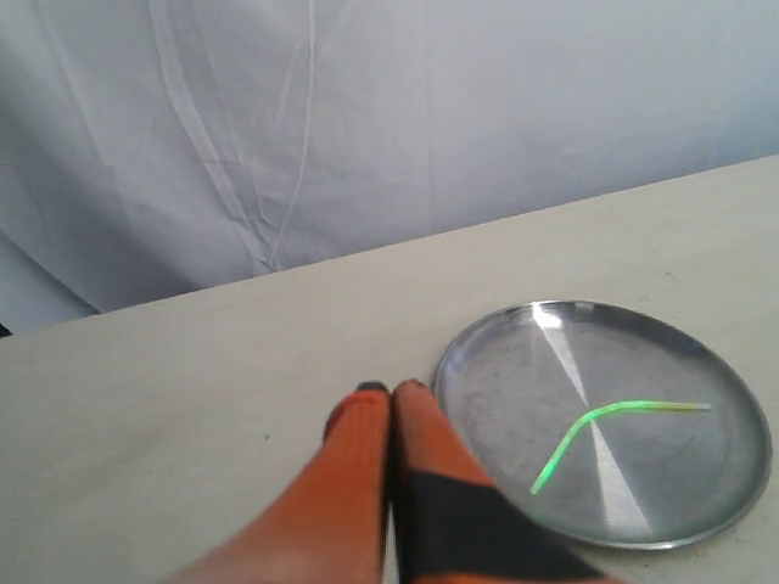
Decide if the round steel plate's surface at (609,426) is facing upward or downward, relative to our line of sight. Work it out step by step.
Normal (right, down, forward): [-0.06, -0.80, -0.60]
Result: upward
